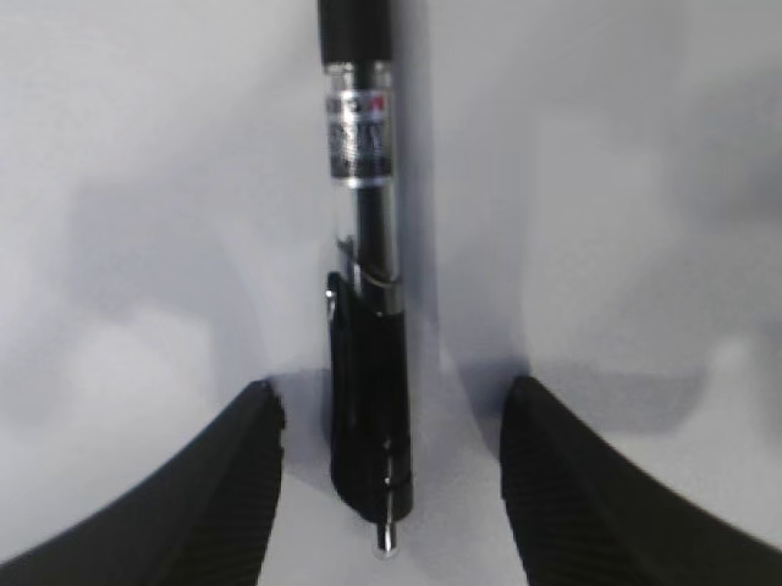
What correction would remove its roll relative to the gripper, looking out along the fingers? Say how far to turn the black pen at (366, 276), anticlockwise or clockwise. 0°.
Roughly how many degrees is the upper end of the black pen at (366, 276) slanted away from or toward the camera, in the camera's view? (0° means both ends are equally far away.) 21° toward the camera.
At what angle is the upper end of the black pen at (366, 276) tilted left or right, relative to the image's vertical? 1° left.
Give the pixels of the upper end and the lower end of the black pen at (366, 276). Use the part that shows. (362, 0) and (370, 557)
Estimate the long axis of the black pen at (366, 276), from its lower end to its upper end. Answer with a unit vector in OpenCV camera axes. [0.00, -0.95, -0.32]
